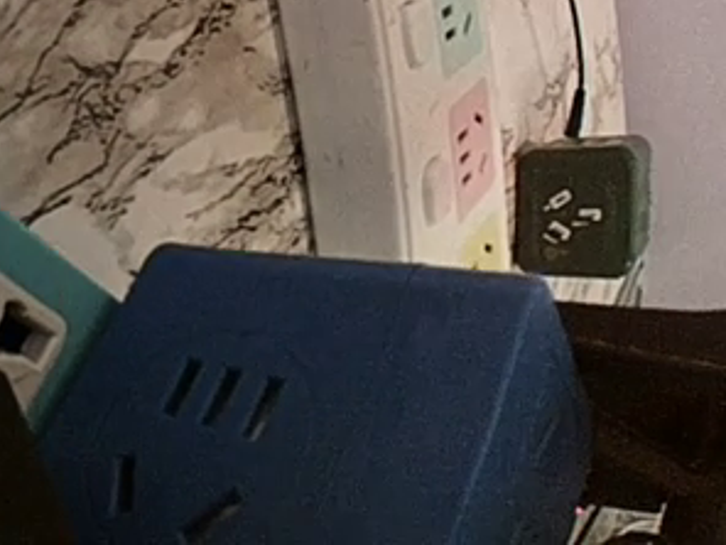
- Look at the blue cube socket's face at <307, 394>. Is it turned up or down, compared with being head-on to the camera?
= up
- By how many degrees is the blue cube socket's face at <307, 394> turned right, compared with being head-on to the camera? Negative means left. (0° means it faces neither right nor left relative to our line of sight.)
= -26
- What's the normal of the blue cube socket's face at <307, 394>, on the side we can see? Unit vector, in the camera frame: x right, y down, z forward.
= [-0.37, -0.49, -0.79]
